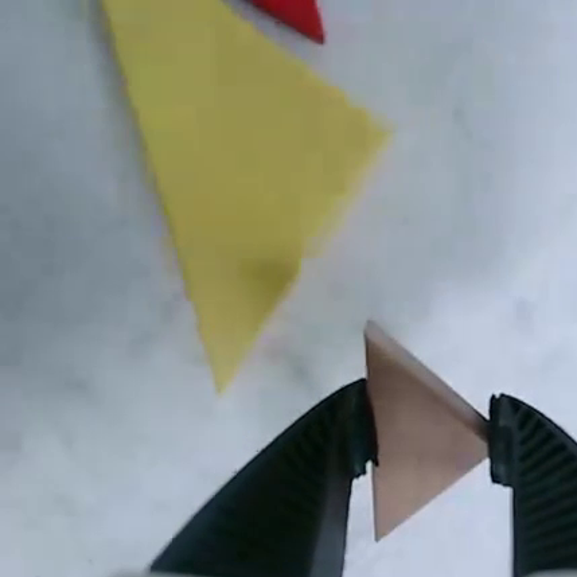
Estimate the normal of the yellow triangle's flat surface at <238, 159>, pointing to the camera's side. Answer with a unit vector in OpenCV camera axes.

x=0.05, y=0.30, z=-0.95

